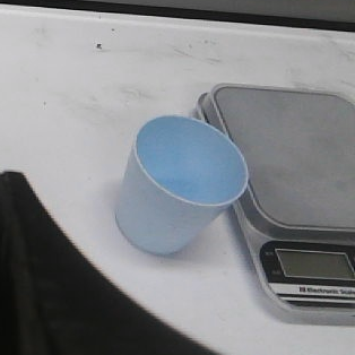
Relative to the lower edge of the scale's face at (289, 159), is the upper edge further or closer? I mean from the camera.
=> further
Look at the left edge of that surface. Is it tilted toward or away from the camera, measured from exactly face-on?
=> toward
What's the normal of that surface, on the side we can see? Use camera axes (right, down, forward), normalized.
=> x=0.34, y=-0.57, z=-0.75
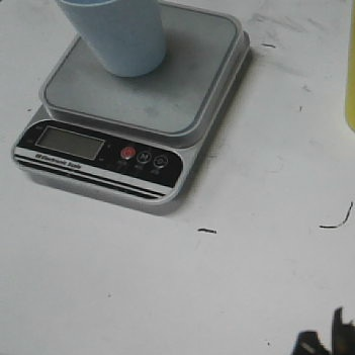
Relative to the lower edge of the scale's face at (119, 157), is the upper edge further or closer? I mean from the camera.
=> further
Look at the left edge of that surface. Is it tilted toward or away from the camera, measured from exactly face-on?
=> away
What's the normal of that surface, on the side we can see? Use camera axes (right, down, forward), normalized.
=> x=-0.28, y=-0.45, z=-0.85
